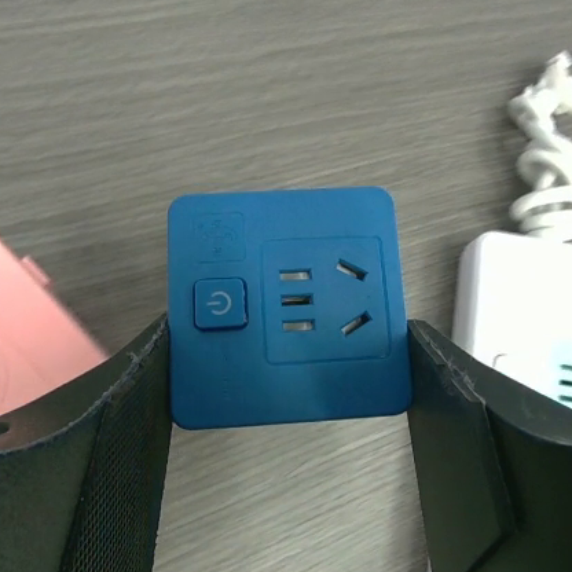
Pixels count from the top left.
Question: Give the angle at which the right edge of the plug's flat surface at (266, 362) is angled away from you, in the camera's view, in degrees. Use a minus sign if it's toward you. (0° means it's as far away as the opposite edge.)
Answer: 0

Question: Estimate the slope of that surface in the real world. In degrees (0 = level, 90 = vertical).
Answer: 11°

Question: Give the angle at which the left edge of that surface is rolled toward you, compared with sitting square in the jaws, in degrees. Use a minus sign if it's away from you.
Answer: 4

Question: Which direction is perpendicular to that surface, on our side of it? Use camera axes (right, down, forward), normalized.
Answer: x=0.04, y=-0.22, z=-0.97

